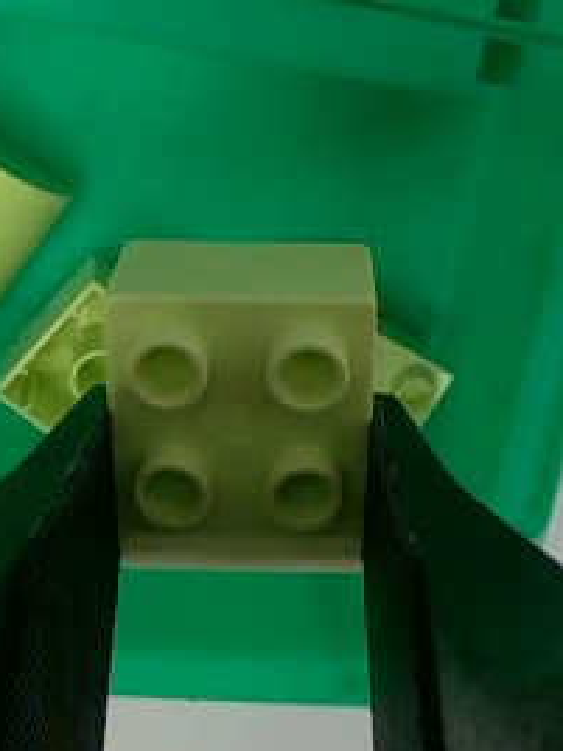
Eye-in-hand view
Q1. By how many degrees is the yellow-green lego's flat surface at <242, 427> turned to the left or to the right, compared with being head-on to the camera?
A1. 0 degrees

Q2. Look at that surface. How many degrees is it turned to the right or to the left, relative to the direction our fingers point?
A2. 4 degrees right

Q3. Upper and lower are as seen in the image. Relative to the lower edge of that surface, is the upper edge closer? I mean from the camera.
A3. Yes

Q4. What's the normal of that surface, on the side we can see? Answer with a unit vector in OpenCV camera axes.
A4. (0.04, 0.39, -0.92)

